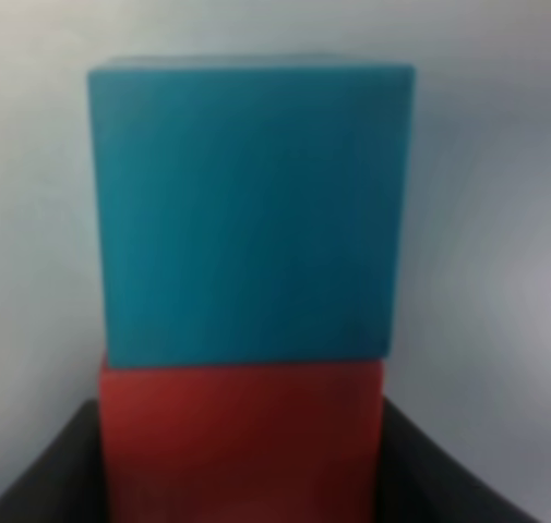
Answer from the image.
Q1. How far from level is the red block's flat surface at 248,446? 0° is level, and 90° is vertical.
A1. 2°.

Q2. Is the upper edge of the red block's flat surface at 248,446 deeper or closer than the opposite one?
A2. Closer.

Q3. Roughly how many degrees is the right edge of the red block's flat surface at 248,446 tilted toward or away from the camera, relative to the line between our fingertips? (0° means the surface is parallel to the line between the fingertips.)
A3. 2° away.

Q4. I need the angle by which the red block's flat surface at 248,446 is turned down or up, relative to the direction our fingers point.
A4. 6° up.

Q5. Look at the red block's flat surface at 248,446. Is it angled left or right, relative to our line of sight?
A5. Right.

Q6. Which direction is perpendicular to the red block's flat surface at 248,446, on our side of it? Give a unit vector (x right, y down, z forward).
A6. [0.16, 0.29, -0.94]

